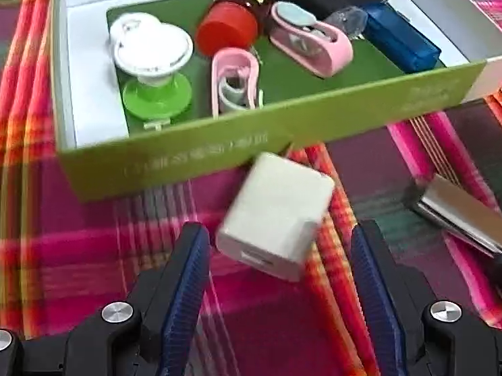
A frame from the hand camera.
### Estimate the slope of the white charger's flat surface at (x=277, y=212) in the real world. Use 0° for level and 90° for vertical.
3°

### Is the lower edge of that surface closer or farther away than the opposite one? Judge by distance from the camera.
closer

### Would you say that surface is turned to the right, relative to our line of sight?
yes

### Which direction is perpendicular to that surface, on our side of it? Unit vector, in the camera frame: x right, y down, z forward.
(0.11, -0.47, -0.87)

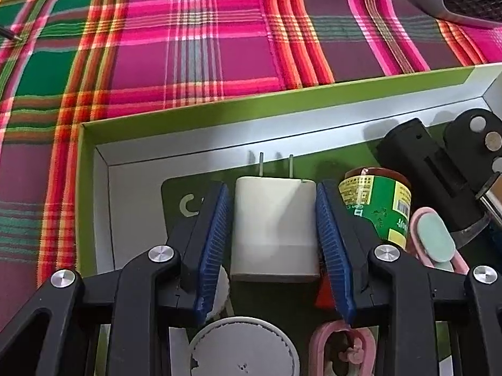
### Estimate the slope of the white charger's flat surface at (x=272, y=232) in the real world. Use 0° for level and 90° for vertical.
12°

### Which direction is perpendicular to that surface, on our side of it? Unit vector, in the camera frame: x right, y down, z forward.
(0.00, -0.21, -0.98)

